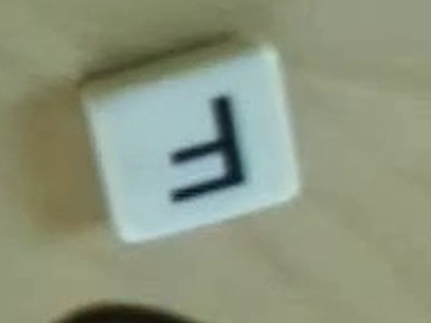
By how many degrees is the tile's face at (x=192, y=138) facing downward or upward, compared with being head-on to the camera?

Downward by 28 degrees.

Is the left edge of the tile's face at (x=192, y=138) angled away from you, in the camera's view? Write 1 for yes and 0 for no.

0

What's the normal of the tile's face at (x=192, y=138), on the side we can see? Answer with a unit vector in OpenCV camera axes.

[0.33, 0.46, -0.83]

